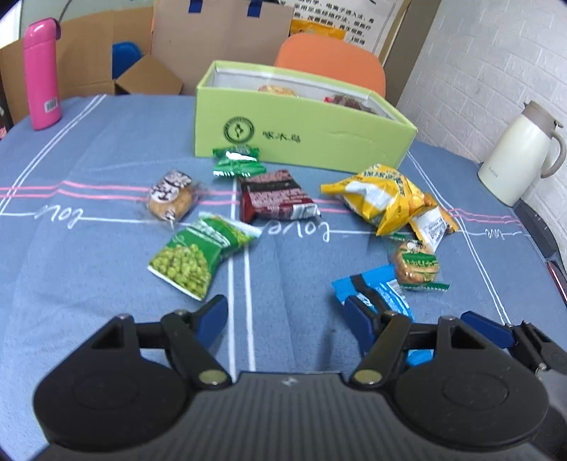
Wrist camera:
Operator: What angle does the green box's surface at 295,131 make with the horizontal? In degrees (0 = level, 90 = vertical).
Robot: 89 degrees
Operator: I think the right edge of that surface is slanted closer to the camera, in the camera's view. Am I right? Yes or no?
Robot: No
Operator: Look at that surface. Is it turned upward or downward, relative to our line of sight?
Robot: Down
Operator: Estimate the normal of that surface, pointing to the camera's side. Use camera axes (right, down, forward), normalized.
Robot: [0.13, 0.74, -0.67]
